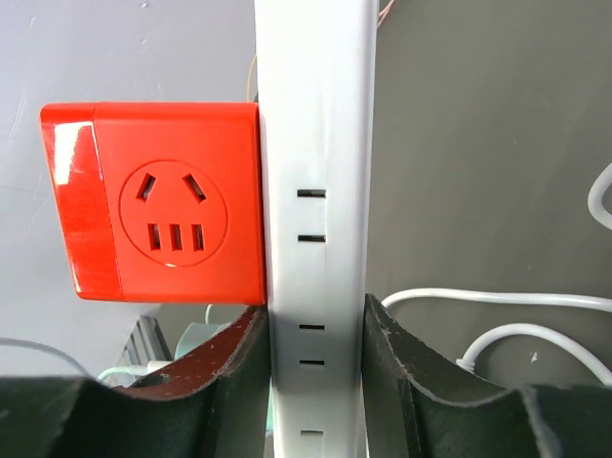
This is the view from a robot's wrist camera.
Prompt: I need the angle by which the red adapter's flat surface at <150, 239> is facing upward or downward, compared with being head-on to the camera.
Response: Down by 19°

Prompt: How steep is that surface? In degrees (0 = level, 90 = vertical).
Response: 59°

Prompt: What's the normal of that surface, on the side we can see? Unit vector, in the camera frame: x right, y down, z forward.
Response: [-0.06, 0.27, -0.96]

